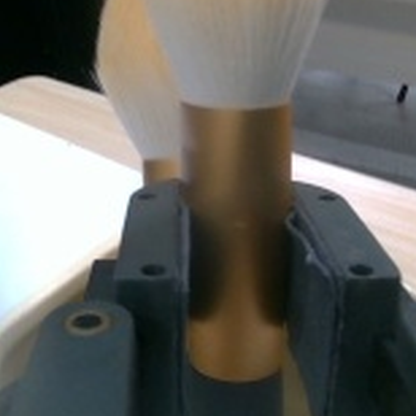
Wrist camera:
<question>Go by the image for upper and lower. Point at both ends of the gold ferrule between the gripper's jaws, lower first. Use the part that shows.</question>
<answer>(237, 378) and (238, 106)</answer>
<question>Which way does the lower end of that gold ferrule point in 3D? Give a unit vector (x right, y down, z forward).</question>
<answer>[0.01, 0.98, 0.20]</answer>
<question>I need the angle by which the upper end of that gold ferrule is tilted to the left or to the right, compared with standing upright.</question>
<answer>0 deg</answer>
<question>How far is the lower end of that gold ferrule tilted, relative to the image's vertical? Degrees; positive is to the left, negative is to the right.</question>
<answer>0</answer>
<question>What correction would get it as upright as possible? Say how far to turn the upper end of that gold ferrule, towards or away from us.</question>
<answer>turn it 25 deg towards us</answer>
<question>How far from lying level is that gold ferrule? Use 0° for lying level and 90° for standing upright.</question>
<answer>65 deg</answer>
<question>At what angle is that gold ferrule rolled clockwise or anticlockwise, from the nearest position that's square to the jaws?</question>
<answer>1 deg anticlockwise</answer>
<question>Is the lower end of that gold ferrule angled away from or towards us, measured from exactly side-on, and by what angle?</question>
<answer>15 deg away</answer>
